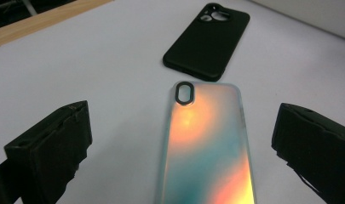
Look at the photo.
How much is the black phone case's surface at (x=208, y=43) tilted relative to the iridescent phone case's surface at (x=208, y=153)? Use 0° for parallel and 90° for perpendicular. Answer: 2 degrees
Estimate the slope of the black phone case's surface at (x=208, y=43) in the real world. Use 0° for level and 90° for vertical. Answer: 2 degrees
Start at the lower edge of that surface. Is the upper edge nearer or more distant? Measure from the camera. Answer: more distant
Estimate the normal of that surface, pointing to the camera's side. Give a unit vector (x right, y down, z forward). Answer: [0.04, -0.57, -0.82]
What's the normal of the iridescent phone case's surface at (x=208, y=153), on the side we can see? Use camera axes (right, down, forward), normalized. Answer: [0.02, -0.58, -0.82]
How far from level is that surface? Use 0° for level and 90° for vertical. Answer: 1 degree
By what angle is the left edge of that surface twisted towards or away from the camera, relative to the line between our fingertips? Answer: 1 degree away
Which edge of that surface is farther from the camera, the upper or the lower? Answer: upper
